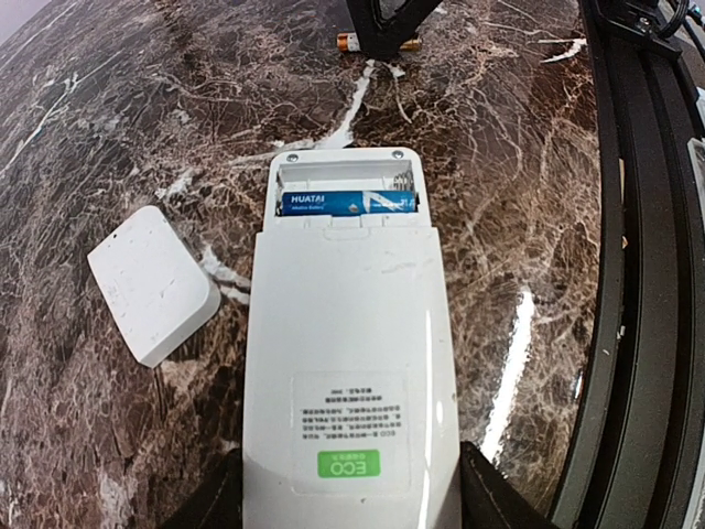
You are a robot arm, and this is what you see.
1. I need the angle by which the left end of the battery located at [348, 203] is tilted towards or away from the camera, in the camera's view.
away by 2 deg
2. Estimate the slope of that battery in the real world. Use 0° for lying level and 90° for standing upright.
2 deg
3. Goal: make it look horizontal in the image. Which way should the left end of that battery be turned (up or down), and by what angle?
turn it up by 1 deg
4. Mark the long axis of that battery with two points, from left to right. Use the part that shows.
[281, 205] and [415, 202]
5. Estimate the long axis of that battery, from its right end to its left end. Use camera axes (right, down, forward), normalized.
[-1.00, 0.01, 0.03]
